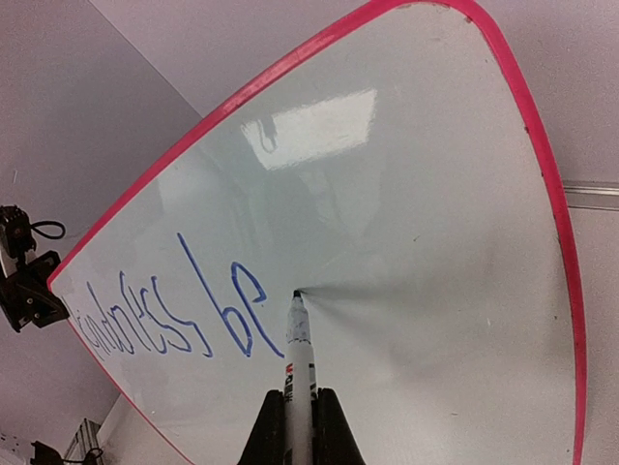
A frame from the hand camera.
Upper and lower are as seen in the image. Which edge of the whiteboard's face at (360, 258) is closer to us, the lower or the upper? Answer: The upper edge.
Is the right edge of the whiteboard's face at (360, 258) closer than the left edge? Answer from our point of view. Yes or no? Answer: Yes.
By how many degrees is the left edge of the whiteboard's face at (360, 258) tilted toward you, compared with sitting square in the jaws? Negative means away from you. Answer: -22
